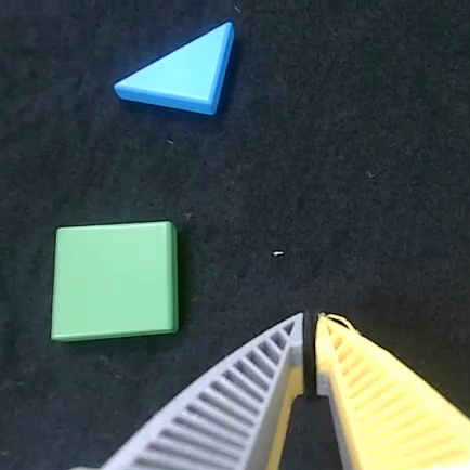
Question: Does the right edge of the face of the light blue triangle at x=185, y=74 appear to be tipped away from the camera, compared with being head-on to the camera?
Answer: no

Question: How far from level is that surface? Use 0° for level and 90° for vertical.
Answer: 2°

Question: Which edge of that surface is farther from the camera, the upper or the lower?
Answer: upper

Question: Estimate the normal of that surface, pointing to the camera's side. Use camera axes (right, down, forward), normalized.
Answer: [-0.13, -0.32, -0.94]

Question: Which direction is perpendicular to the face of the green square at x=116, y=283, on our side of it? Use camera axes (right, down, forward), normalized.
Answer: [-0.14, -0.29, -0.95]

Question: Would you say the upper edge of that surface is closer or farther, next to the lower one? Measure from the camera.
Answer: farther

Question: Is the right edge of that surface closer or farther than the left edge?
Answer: closer

